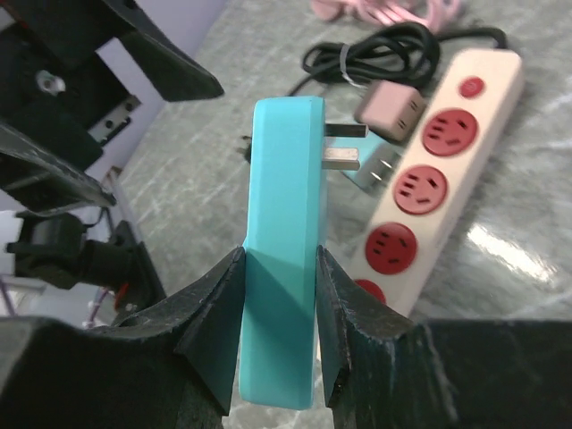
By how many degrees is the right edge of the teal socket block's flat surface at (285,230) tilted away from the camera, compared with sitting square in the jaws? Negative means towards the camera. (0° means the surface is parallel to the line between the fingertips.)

-6

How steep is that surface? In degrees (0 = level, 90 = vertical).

36°

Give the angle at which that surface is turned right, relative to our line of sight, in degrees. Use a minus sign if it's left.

-8

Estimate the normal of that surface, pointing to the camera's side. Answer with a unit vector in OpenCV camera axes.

(-0.13, -0.10, -0.99)

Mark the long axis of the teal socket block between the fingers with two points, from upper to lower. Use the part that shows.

(288,95) and (277,409)

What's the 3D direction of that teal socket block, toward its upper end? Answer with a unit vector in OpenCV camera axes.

(0.03, -1.00, 0.09)

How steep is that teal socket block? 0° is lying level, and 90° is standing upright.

14°

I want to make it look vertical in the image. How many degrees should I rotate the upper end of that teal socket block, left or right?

Turn it 2° left

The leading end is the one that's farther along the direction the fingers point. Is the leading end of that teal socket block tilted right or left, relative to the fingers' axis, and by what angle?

2° right

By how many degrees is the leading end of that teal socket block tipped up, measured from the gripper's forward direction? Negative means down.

34

